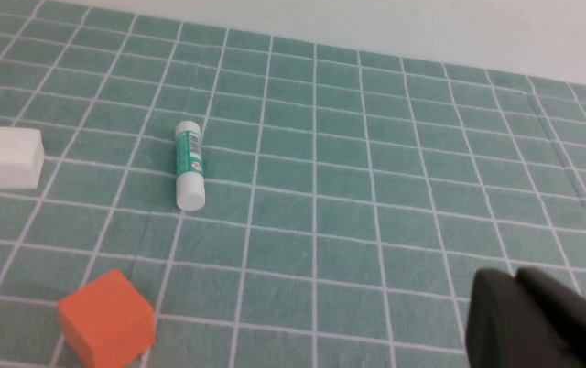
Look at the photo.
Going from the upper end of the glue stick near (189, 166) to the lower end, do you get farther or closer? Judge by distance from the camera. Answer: closer
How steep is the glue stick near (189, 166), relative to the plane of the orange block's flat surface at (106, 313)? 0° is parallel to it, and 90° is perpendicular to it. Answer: 1 degree
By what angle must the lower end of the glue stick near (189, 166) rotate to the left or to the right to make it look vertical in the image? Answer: turn it 3 degrees to the left
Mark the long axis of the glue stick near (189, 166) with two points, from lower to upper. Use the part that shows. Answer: (191, 211) and (186, 121)
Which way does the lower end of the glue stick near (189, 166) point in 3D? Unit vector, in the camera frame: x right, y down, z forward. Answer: x=0.17, y=0.71, z=-0.69
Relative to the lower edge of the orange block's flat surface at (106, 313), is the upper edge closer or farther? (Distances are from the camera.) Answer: farther
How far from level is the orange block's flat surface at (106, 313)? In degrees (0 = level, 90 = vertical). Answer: 2 degrees
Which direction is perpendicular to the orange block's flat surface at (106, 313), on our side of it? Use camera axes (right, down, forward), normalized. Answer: x=0.19, y=-0.69, z=-0.70
